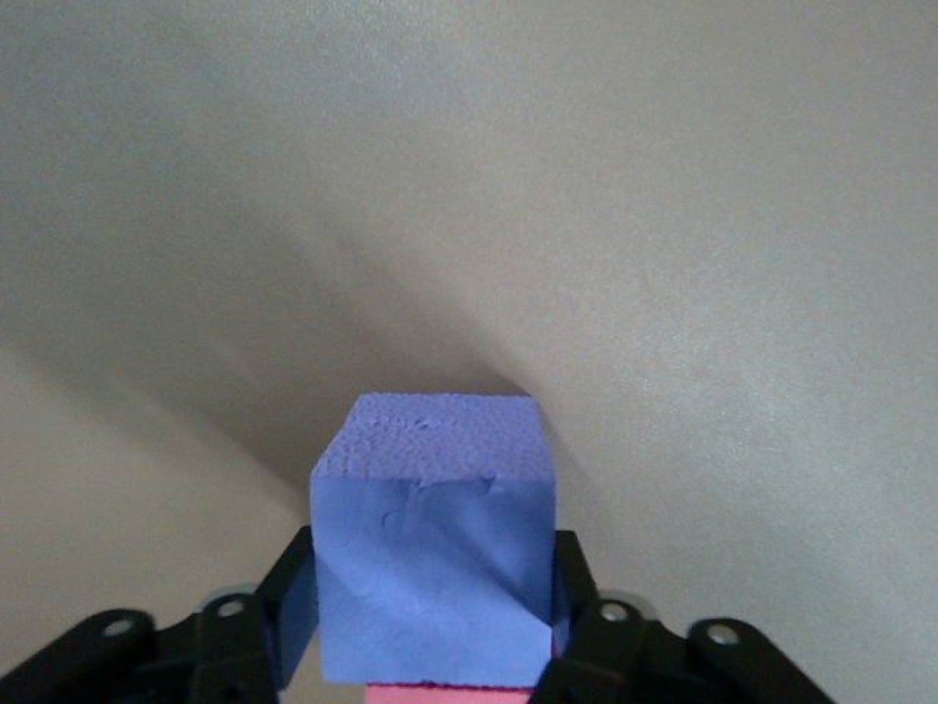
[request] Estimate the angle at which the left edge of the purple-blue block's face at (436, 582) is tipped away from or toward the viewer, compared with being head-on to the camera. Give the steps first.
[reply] Normal (right, down, forward): [-0.02, 0.19, -0.98]
Result: 5° away.
